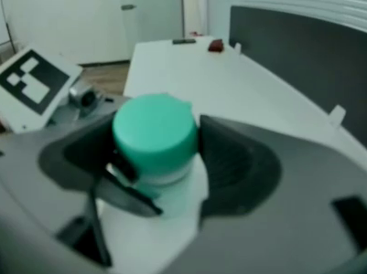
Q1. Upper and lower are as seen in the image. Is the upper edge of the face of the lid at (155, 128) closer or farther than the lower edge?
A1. farther

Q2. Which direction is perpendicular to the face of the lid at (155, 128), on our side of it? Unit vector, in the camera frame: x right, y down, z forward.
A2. [0.12, -0.40, -0.91]

